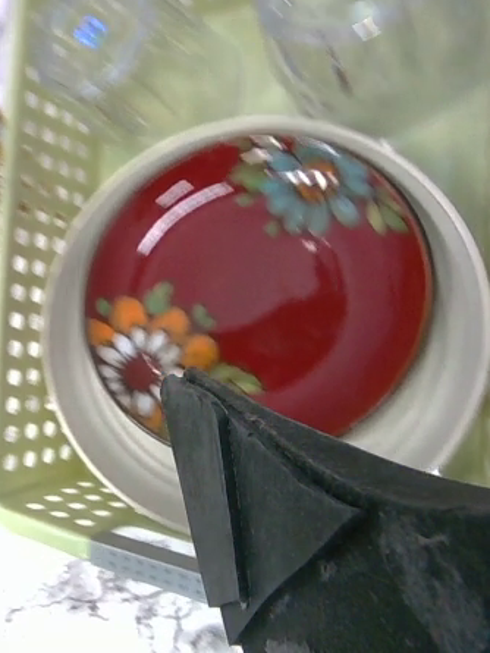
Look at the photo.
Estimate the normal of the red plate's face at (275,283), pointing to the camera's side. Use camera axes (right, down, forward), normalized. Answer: [-0.24, -0.04, -0.97]
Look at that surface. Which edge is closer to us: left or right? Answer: The right edge
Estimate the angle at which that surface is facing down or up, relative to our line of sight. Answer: 6° up
